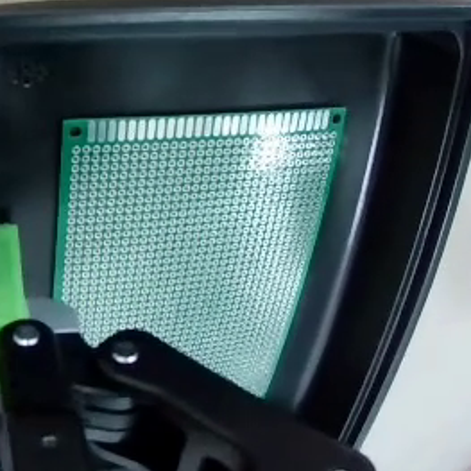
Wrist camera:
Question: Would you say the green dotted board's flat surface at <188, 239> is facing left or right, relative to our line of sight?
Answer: Right

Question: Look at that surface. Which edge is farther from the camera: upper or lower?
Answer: The lower edge

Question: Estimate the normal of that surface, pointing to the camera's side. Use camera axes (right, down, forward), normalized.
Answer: x=0.38, y=0.55, z=-0.74

